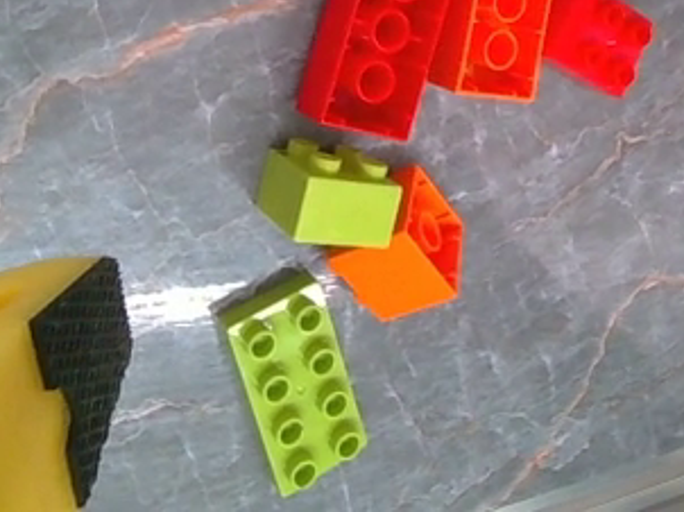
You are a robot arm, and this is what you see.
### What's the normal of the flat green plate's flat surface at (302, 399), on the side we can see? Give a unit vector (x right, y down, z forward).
[0.43, 0.34, -0.84]

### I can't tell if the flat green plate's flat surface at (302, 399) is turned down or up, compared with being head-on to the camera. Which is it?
Down

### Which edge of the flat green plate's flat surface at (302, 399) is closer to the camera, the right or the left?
Left

